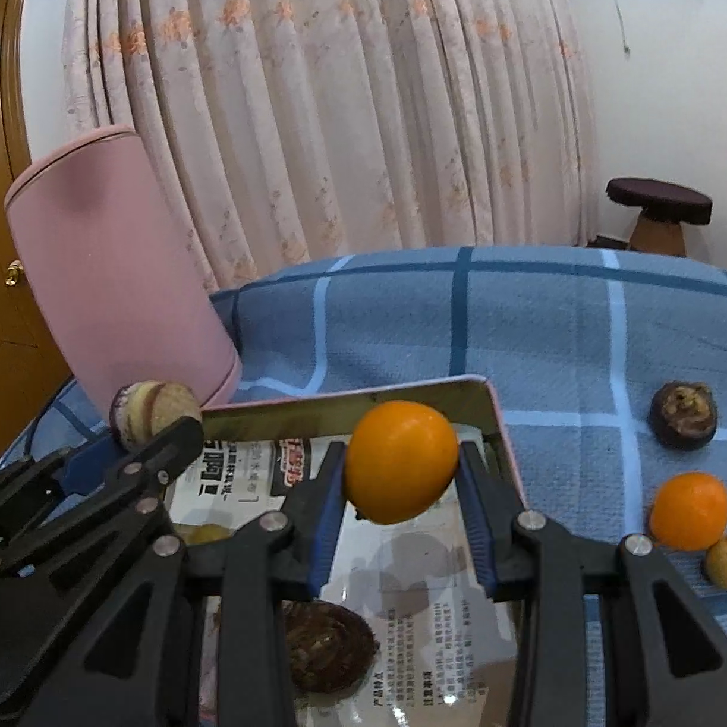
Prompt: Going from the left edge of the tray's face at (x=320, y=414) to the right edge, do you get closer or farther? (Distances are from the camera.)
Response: closer

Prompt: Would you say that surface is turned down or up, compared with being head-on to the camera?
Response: down

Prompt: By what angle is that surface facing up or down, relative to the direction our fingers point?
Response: 27 degrees down

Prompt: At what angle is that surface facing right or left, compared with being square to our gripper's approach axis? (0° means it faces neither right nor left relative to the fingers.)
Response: 0 degrees

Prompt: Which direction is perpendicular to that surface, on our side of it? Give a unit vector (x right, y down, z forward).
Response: (-0.08, 0.67, -0.73)

